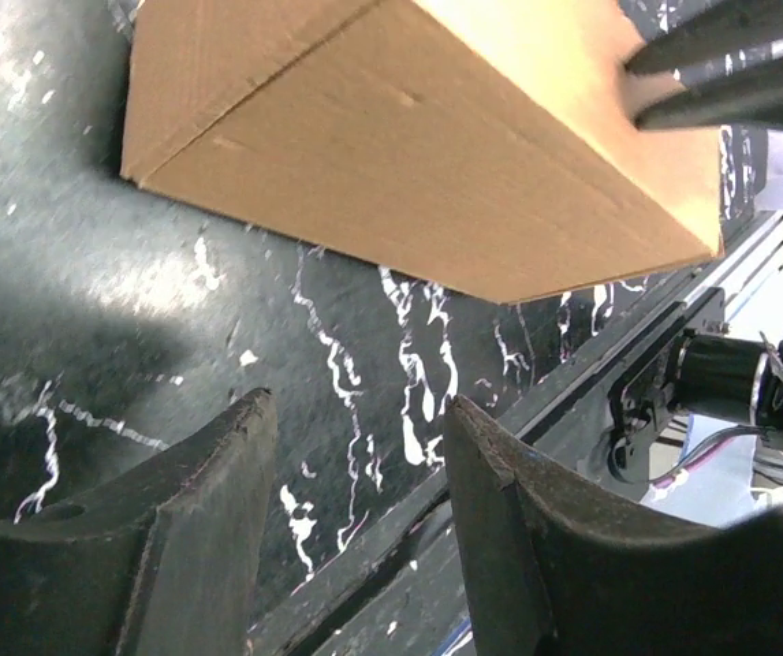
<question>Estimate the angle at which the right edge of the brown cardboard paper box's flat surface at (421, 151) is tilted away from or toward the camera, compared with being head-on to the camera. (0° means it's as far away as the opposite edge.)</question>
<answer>3° away</answer>
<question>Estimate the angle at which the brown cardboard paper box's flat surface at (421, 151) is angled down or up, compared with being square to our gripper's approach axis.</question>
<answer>27° down</answer>
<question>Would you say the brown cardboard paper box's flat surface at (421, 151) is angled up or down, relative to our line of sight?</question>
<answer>down</answer>
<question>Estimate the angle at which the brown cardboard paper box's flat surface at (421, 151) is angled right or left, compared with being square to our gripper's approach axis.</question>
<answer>1° left</answer>
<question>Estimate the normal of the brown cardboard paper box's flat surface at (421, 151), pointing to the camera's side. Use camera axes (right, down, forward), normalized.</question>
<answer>(0.00, 0.97, -0.22)</answer>
